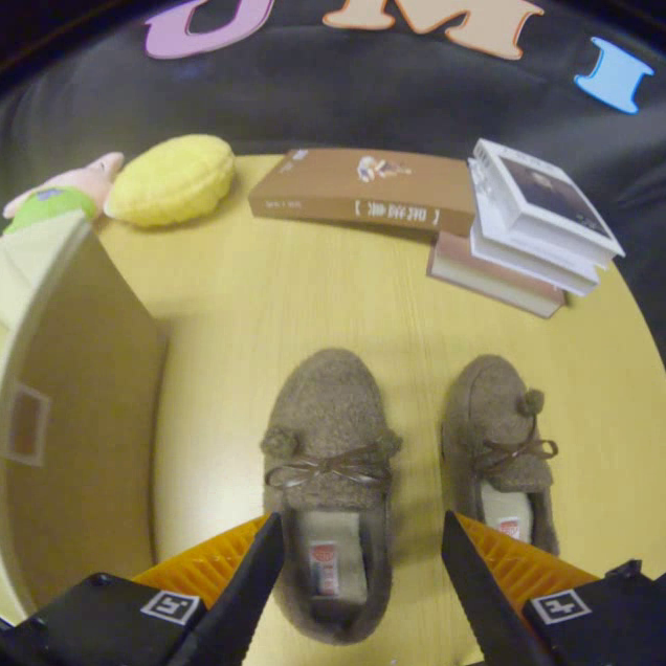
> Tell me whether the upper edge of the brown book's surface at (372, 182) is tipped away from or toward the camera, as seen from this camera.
Away.
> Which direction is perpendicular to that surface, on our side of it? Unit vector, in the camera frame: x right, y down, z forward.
[-0.07, -0.53, -0.84]
